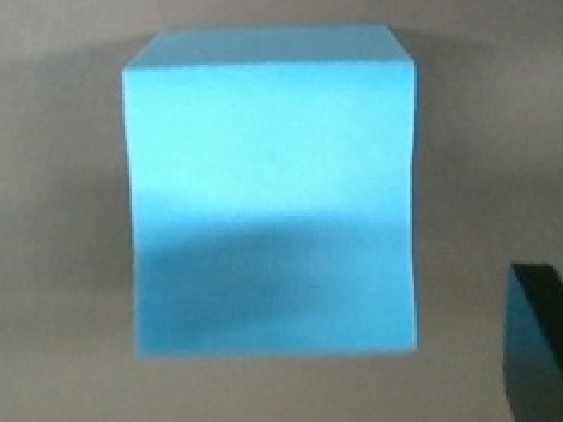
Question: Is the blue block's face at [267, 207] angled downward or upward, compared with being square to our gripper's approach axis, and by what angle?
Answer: 0 deg.

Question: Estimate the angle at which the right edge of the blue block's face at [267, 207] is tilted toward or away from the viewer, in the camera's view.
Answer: Toward by 1 deg.

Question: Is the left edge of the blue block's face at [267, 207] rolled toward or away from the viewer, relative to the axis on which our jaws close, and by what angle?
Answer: Toward by 1 deg.

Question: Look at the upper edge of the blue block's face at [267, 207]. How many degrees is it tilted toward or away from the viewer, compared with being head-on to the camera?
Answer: Toward by 20 deg.

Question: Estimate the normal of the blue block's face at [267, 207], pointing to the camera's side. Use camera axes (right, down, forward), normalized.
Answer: [0.00, 0.34, -0.94]

